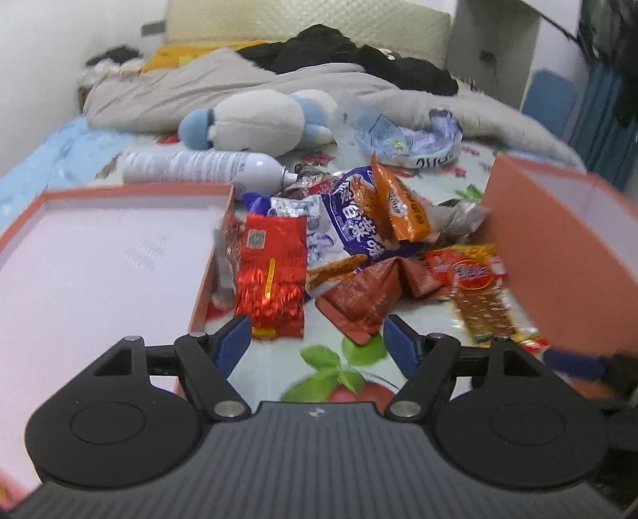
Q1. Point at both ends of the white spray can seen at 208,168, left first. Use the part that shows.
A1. 120,163 and 297,178

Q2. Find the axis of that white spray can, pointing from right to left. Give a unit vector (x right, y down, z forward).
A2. (-0.99, -0.14, -0.05)

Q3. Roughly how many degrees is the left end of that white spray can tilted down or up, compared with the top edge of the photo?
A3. up by 5°

